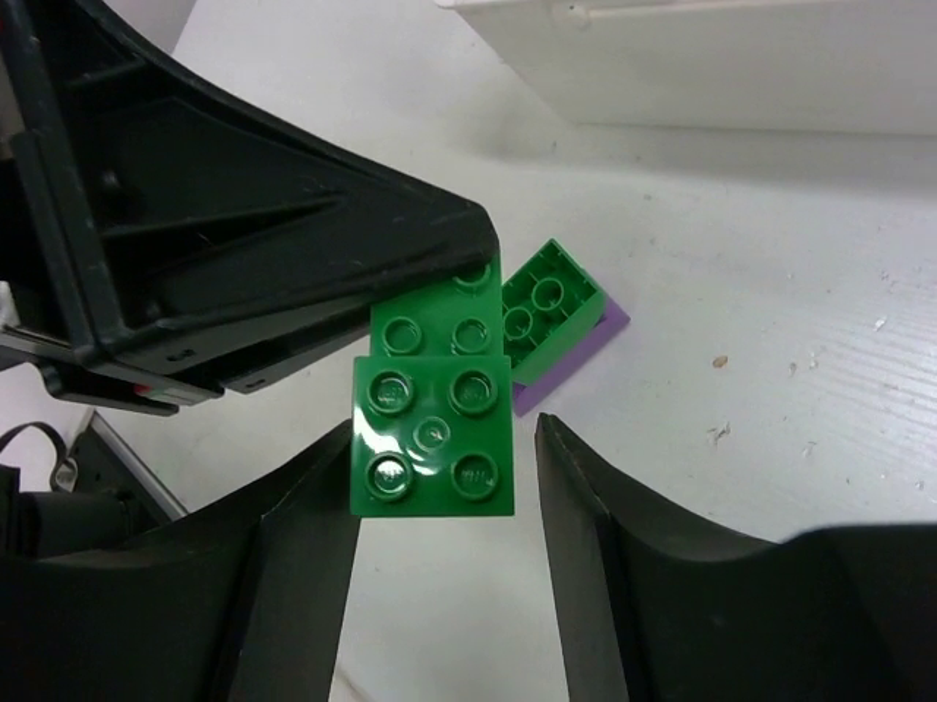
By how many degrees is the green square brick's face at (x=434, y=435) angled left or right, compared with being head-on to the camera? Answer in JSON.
{"direction": "left", "degrees": 5}

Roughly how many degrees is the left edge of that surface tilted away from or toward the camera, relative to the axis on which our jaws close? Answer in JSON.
{"direction": "none", "degrees": 0}

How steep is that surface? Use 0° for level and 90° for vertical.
30°

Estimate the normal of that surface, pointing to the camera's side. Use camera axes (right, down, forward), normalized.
x=-0.02, y=-0.20, z=-0.98

